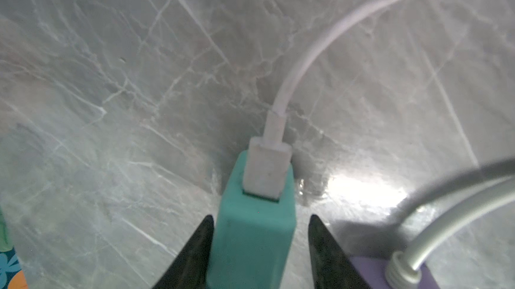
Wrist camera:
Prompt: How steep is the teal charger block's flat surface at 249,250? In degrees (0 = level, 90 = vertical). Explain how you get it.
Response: Normal (right, down, forward): [-0.09, 0.28, -0.96]
Up: [-0.16, 0.44, -0.88]
Result: 11°

